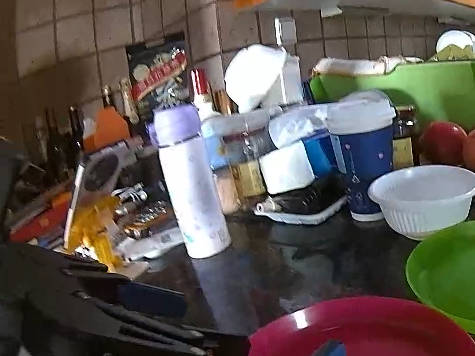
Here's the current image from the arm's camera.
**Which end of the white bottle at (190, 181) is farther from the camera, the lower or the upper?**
lower

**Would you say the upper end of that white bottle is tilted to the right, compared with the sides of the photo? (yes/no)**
no

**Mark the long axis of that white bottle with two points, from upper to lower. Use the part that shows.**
(172, 106) and (212, 255)

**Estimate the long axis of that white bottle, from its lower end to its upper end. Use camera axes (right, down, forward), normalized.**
(-0.25, -0.94, -0.25)

